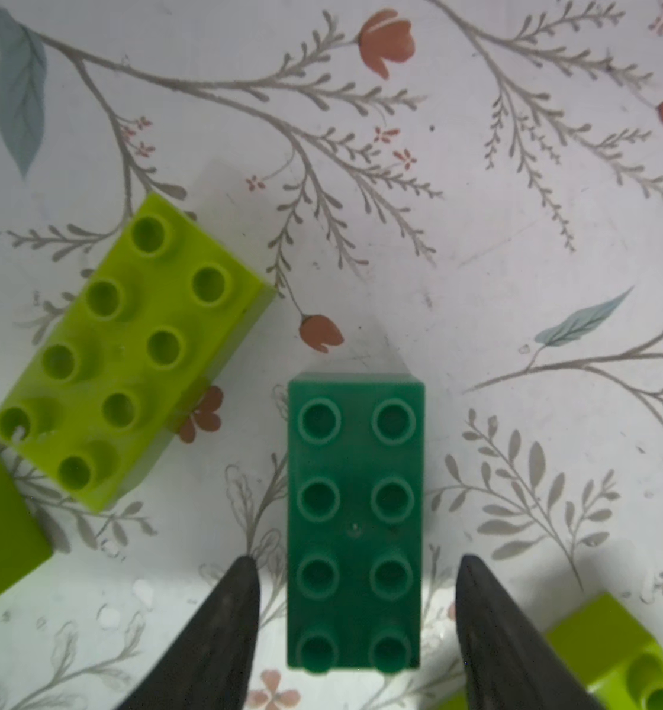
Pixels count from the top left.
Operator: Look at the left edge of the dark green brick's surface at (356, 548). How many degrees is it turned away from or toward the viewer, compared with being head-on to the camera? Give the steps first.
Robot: Normal (right, down, forward): (-0.06, 0.03, -1.00)
Result: 0°
